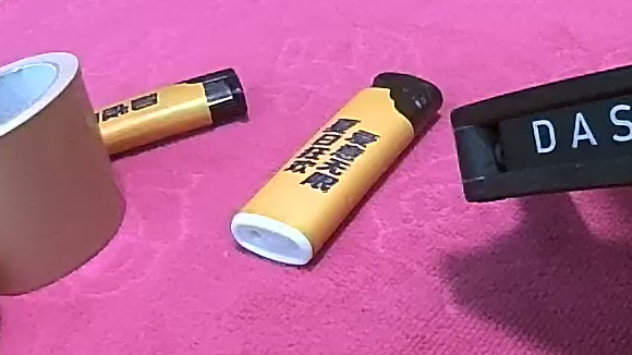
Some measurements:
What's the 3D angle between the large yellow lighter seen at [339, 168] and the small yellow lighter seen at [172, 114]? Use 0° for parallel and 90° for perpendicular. 43°
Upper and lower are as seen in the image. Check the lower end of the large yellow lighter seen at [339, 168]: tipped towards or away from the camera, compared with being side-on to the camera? towards
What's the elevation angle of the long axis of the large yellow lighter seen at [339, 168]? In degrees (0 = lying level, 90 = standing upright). 0°
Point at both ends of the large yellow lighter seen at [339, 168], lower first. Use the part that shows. [256, 263] and [426, 77]
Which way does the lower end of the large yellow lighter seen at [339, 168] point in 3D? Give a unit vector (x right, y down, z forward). [-0.52, 0.57, -0.64]
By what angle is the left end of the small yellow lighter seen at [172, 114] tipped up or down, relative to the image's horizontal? down by 18°
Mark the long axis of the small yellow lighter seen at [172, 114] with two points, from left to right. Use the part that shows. [101, 139] and [243, 91]
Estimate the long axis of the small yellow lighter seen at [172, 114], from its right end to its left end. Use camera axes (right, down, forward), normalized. [-0.95, 0.27, -0.13]
